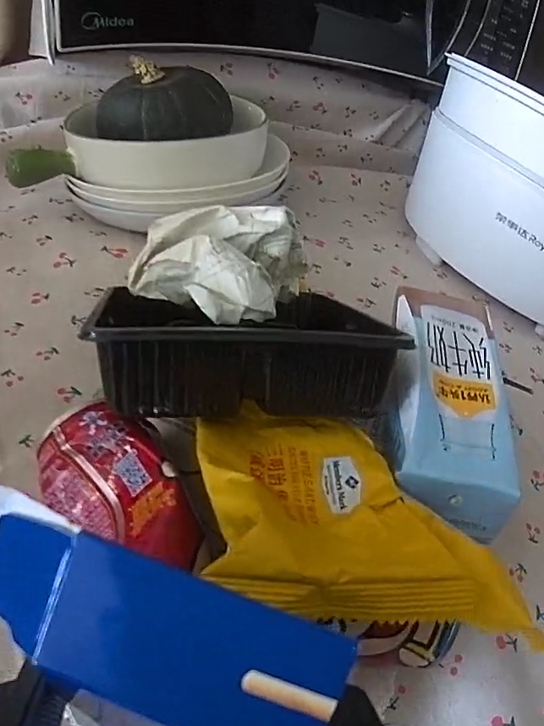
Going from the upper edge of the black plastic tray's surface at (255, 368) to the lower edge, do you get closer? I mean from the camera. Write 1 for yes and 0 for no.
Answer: 0
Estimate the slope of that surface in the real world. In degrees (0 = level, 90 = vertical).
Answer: 64 degrees
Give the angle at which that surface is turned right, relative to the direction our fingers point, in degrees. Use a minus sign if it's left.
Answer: 1
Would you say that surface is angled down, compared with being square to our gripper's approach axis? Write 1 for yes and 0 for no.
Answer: 1
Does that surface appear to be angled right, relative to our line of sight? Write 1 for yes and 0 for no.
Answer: 1
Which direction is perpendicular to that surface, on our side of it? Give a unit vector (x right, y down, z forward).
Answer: x=0.19, y=0.32, z=-0.93
